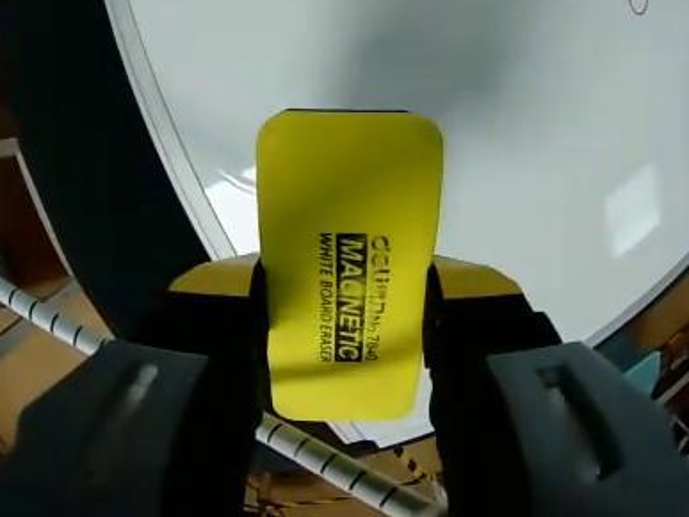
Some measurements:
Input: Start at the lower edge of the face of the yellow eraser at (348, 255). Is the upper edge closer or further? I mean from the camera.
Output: Closer
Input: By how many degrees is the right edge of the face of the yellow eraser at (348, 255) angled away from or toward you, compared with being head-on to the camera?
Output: 0°
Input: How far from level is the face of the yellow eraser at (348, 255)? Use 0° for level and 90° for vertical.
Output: 4°
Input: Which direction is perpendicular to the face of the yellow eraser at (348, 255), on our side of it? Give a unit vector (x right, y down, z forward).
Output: x=-0.01, y=0.38, z=-0.92
